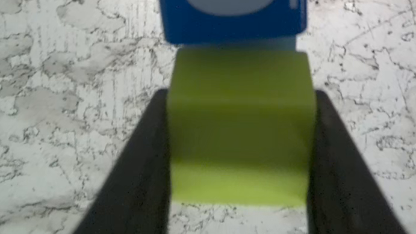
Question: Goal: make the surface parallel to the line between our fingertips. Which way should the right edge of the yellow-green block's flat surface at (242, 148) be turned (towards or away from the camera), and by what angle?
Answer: 0°

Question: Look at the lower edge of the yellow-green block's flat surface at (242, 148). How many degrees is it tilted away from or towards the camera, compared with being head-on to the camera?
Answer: away by 46°

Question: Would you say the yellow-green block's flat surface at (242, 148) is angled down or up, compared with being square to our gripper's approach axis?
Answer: up

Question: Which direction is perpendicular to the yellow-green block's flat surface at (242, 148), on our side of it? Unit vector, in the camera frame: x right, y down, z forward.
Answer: [-0.04, 0.68, -0.73]

